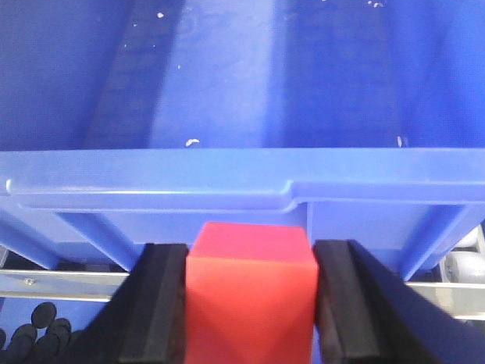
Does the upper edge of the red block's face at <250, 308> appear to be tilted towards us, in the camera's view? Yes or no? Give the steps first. Normal (right, down, forward): (-0.02, 0.24, -0.97)
Result: yes
